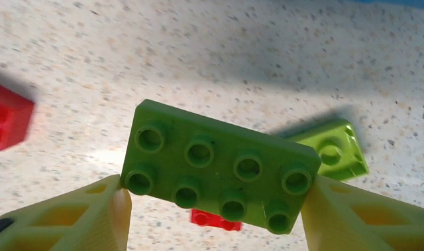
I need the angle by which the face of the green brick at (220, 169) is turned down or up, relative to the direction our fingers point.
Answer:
15 deg up
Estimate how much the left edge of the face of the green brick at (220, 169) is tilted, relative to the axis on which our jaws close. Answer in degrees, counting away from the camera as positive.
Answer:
4
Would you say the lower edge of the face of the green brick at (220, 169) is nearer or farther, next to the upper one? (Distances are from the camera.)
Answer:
farther
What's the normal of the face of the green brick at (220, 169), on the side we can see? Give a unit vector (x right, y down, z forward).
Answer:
(-0.08, 0.31, -0.95)
